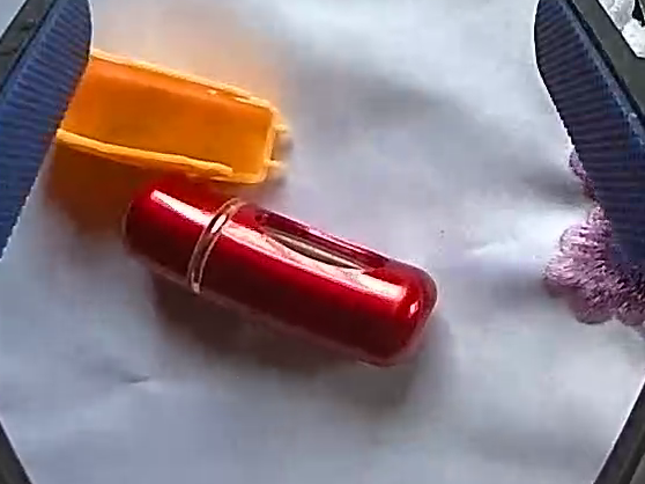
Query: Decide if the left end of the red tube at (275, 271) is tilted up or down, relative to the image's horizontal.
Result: Up
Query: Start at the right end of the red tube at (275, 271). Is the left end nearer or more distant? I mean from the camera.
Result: More distant
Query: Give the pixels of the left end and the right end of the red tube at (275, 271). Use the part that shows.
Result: (129, 203) and (427, 325)
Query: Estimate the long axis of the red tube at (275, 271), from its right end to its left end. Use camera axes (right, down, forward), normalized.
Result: x=-0.91, y=-0.37, z=0.17
